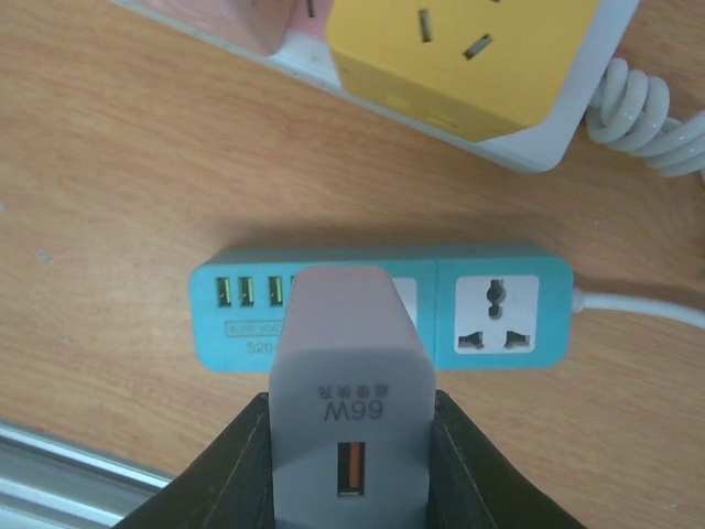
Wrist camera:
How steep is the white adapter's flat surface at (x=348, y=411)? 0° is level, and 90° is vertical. 3°.
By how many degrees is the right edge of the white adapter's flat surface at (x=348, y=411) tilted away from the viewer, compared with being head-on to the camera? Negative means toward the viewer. 1
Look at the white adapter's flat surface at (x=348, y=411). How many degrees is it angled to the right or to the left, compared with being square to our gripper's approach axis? Right by 2°.
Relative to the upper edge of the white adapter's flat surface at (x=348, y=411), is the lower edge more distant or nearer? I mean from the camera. More distant.
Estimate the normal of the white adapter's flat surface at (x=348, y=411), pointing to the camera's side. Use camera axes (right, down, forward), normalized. [0.02, 0.22, -0.98]
